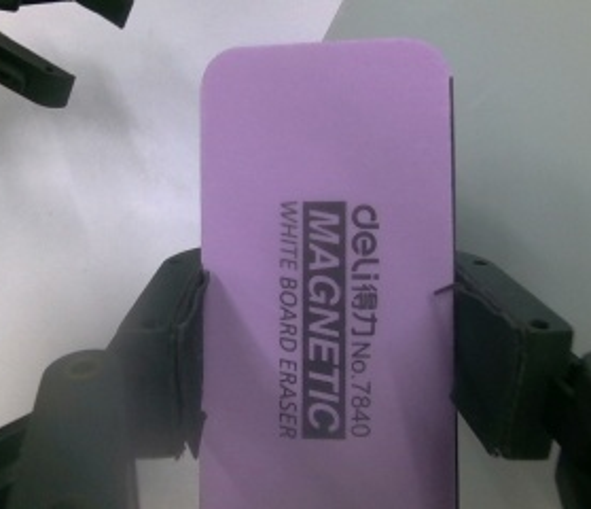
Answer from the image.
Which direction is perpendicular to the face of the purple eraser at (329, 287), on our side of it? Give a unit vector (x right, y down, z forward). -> [-0.07, -0.01, -1.00]
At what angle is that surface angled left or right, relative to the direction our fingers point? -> Left by 7 deg
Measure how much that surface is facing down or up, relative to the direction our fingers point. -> Up by 18 deg
